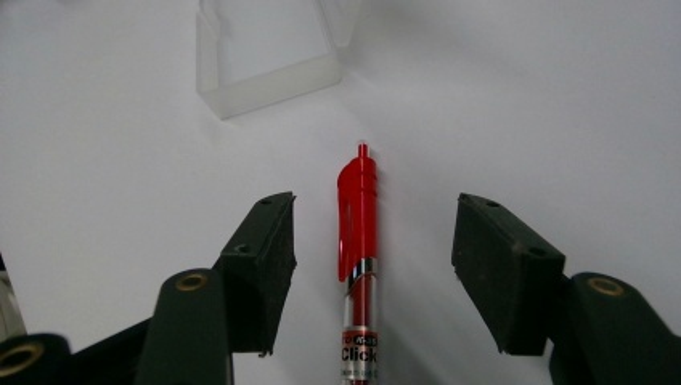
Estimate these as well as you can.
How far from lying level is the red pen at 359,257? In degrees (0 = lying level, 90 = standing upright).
0°.
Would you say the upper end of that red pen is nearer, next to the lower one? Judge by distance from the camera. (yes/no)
No.
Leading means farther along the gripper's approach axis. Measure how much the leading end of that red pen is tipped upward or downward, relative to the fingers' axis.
Upward by 42°.
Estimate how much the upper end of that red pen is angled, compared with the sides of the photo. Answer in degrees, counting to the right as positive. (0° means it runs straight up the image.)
-1
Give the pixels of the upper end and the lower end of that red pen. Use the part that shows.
356,143 and 362,384
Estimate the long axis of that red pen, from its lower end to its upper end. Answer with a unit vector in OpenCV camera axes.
[0.00, -0.87, 0.49]
